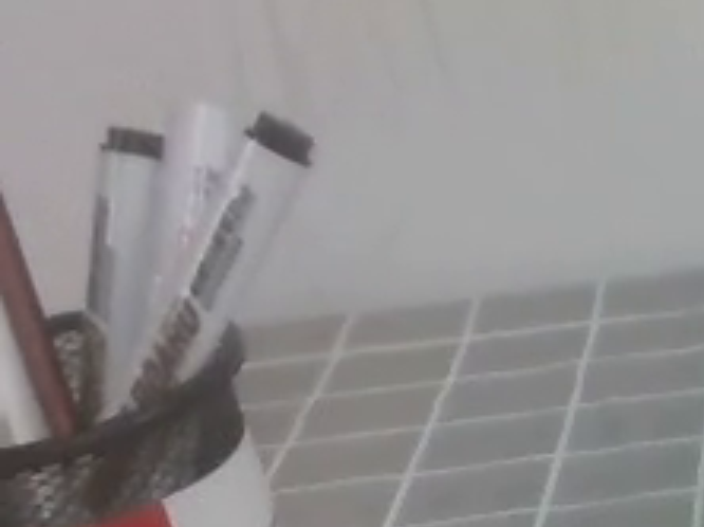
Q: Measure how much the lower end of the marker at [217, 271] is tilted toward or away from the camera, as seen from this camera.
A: 8 degrees toward the camera
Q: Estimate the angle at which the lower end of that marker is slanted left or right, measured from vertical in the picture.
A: 28 degrees left
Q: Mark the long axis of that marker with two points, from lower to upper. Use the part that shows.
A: [141, 416] and [293, 126]
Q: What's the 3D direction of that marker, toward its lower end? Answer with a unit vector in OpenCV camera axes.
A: x=-0.45, y=0.88, z=-0.18
